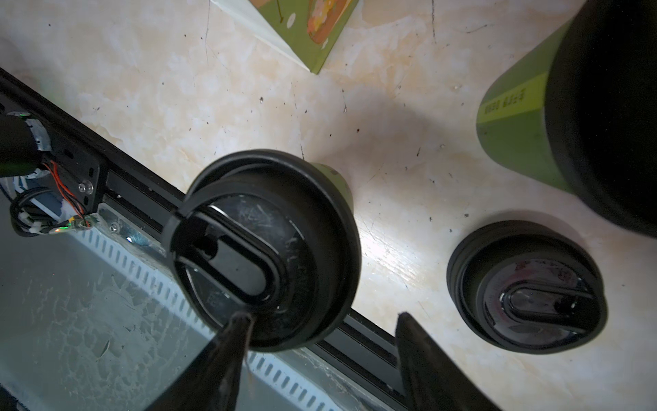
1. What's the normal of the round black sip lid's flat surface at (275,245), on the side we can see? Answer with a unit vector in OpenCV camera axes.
x=-0.17, y=0.25, z=-0.95
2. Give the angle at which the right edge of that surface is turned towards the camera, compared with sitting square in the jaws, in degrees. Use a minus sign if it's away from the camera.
13
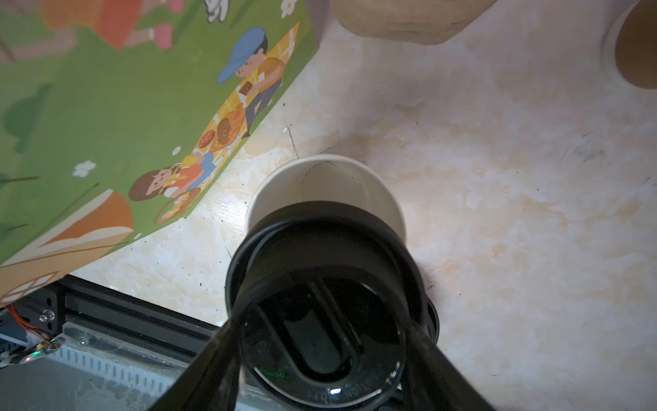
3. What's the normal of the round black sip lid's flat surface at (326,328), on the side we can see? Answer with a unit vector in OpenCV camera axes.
x=-0.03, y=0.28, z=-0.96
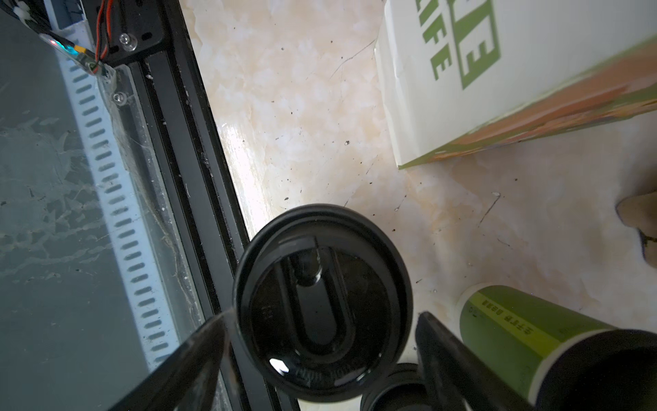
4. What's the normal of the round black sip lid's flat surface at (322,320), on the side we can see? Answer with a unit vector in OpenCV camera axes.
x=-0.02, y=0.05, z=-1.00
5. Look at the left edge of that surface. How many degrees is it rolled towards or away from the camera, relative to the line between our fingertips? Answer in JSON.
{"direction": "away", "degrees": 4}
